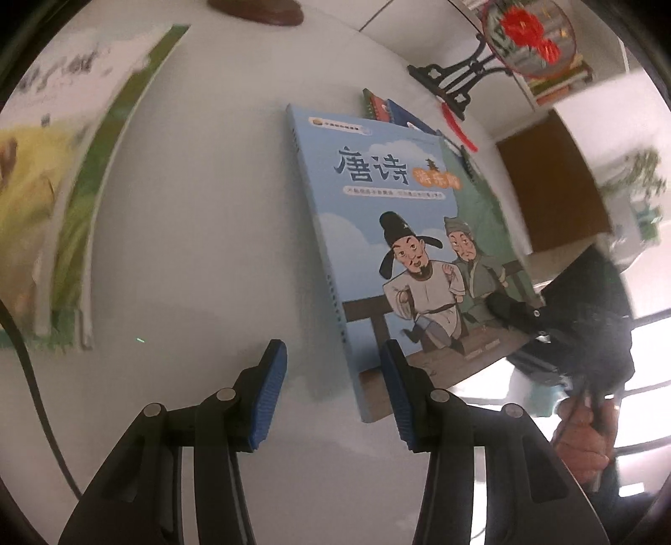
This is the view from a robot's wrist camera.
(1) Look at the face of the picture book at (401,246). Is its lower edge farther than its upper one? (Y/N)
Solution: N
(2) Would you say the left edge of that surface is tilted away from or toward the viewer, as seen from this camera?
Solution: toward
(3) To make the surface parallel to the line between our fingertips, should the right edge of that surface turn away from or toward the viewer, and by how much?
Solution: turn it 18 degrees toward the viewer
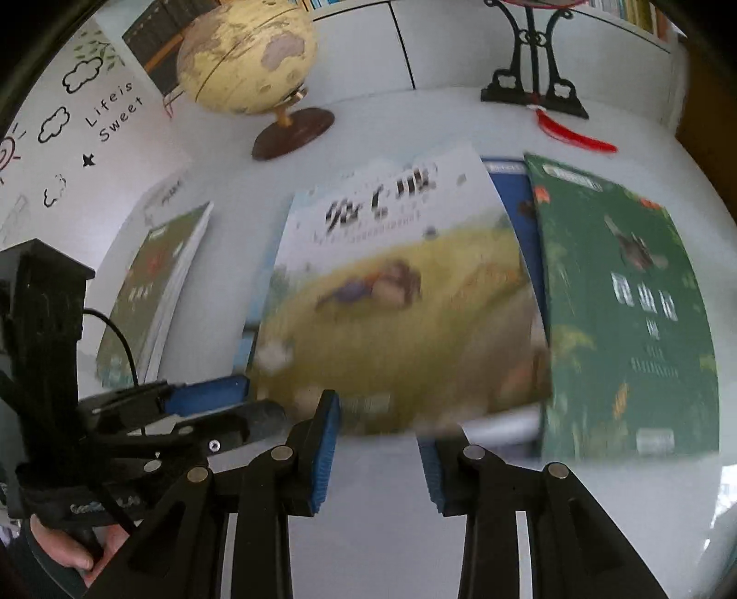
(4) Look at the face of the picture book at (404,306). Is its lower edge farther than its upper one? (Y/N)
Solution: N
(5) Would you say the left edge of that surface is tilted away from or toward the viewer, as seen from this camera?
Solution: away
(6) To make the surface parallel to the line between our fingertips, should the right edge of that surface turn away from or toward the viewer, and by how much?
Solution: turn it 24 degrees away from the viewer
